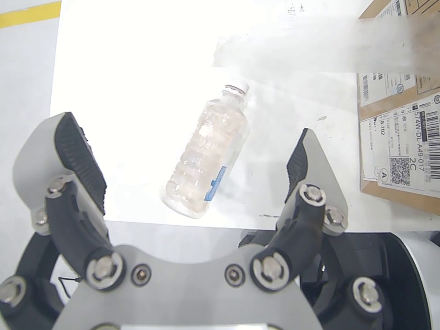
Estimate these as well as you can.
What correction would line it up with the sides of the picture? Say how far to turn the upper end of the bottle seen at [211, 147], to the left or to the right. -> Turn it left by 26 degrees.
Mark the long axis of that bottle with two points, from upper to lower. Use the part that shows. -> [243, 83] and [178, 213]
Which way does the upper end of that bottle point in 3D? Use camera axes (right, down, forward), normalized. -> [0.45, -0.89, -0.02]
